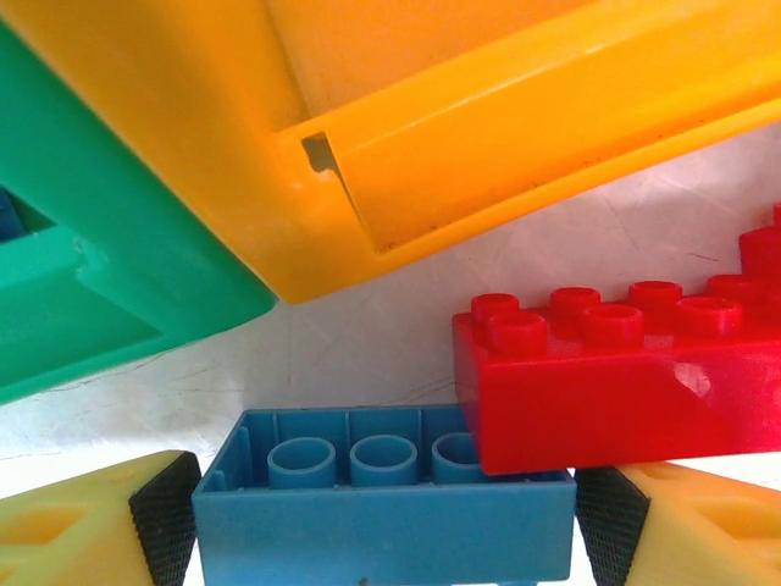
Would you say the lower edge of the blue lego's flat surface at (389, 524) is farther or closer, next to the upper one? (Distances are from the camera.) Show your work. Normal (right, down, forward): x=0.02, y=0.18, z=-0.98
Result: farther
